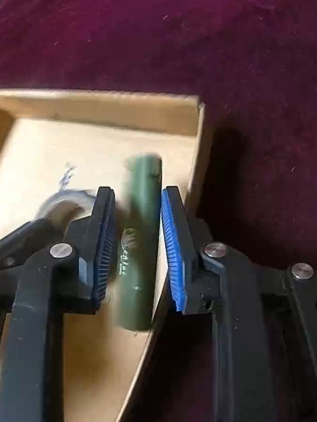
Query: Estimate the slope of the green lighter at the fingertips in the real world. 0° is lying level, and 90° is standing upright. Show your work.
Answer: Ends: lower x=132, y=331; upper x=147, y=154
Axis, upper to lower (right, down, forward): (-0.06, 0.99, -0.15)
Up: (-0.36, -0.17, -0.92)
Result: 1 degree
